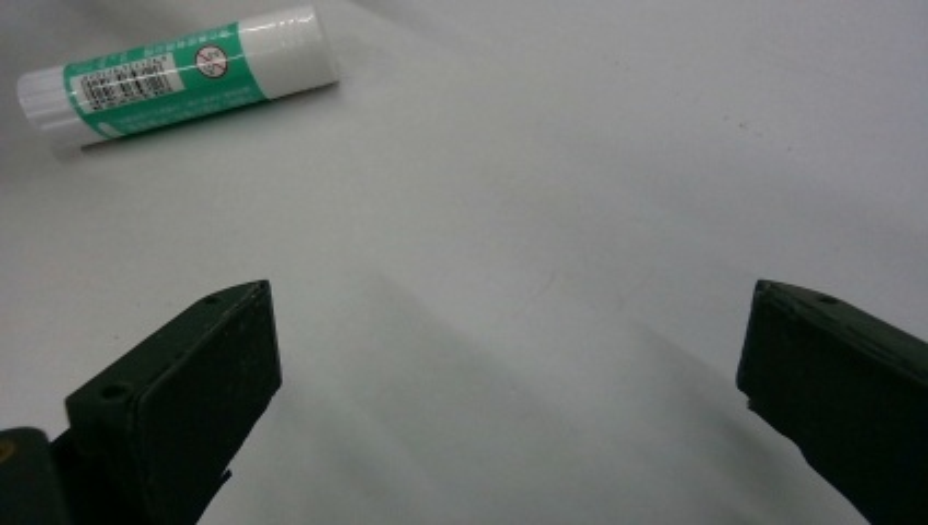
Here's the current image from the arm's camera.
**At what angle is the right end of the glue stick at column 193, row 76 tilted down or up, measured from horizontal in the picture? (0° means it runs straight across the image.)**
14 degrees up

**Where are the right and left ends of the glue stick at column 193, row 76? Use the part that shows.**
column 327, row 42 and column 27, row 116

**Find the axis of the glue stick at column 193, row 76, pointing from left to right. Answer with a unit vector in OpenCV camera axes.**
x=0.96, y=-0.27, z=0.06

